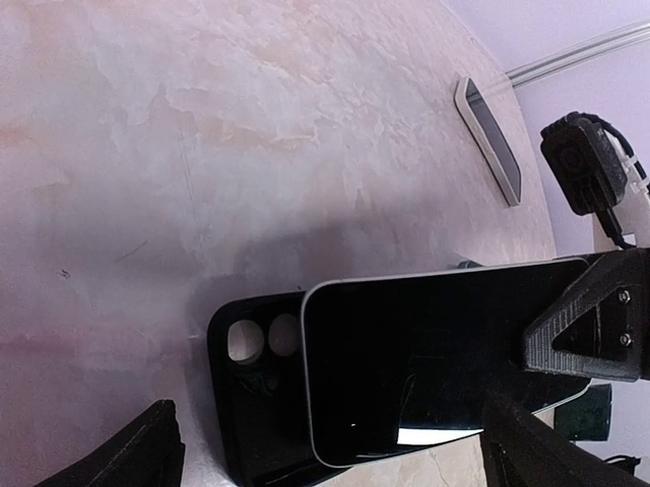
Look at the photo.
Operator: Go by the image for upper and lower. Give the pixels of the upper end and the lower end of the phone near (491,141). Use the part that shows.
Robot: (458,81) and (520,203)
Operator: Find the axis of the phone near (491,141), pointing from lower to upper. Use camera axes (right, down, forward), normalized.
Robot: (-0.60, -0.71, -0.37)
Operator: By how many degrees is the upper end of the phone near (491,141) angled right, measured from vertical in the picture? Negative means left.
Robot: -27
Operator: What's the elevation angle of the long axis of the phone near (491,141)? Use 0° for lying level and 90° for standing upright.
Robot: 0 degrees
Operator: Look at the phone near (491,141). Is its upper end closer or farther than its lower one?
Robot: closer
